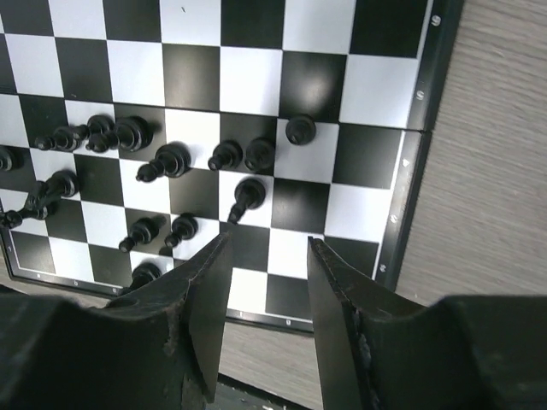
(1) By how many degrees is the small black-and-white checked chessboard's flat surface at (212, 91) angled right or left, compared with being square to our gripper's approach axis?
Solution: 12 degrees left.
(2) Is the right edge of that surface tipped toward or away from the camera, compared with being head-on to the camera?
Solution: Toward.
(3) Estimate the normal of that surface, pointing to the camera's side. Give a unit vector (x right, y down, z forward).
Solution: x=-0.18, y=0.36, z=-0.91
